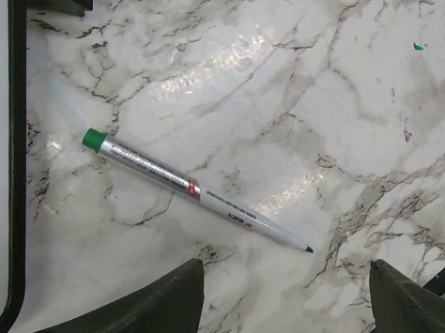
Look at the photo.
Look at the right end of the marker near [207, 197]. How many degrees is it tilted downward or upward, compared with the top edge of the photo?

downward by 27 degrees

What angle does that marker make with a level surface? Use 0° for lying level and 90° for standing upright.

3 degrees

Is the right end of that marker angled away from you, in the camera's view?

yes

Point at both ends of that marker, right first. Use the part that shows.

[313, 251] and [85, 135]

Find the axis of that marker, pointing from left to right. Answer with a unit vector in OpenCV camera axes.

[0.84, 0.48, 0.25]

